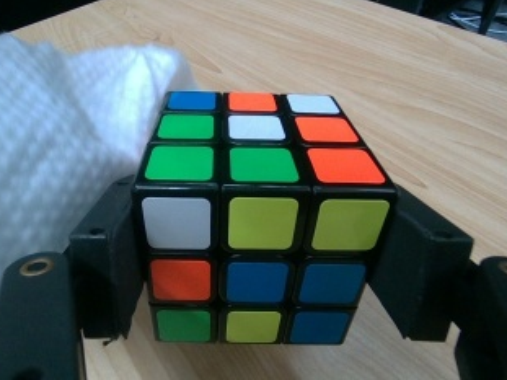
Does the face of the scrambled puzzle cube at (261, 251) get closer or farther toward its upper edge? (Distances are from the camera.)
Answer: Closer
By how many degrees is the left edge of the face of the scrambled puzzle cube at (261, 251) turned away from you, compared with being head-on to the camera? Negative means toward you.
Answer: -8
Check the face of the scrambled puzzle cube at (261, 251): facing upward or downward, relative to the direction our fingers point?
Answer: Downward
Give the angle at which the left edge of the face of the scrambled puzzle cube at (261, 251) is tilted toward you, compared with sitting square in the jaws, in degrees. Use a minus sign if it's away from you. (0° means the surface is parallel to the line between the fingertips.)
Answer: 0
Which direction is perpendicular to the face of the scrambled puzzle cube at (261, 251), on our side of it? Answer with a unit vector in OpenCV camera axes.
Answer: [0.09, 0.57, -0.82]
